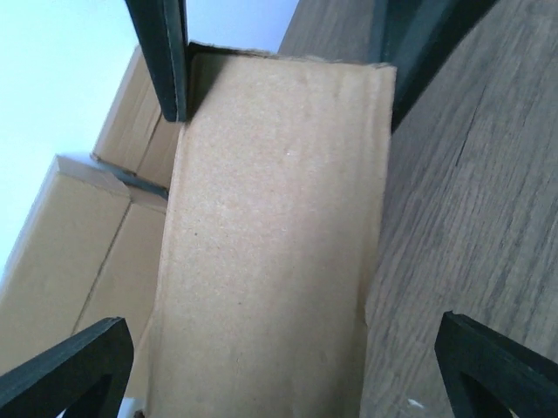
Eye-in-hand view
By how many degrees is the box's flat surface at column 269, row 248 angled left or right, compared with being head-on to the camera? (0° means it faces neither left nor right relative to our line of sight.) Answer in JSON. {"direction": "left", "degrees": 5}
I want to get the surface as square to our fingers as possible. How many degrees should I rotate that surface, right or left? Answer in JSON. {"turn": "right", "degrees": 2}
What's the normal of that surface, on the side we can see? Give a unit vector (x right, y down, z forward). (-0.05, -0.05, -1.00)
